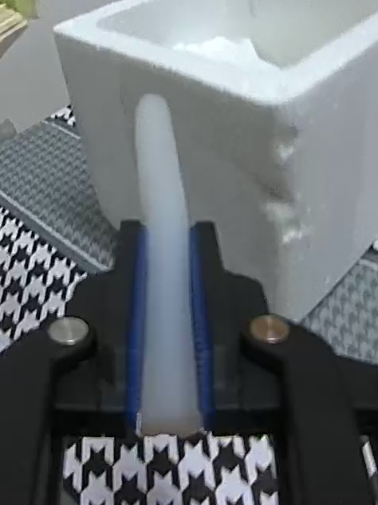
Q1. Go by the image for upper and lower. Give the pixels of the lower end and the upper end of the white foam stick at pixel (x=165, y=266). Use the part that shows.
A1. (x=176, y=435) and (x=155, y=94)

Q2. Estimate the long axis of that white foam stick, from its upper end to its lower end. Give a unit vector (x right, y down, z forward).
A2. (0.08, 0.77, -0.63)

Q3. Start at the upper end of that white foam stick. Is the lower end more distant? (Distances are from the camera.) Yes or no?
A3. no

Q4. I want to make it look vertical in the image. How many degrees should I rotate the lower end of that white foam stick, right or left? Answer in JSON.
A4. {"turn": "left", "degrees": 4}

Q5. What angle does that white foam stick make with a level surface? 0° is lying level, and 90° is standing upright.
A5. 6 degrees

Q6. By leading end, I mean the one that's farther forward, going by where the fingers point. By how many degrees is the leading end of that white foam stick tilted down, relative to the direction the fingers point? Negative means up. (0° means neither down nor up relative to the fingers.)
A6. -19

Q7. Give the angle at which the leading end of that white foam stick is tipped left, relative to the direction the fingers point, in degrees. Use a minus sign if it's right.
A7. 3

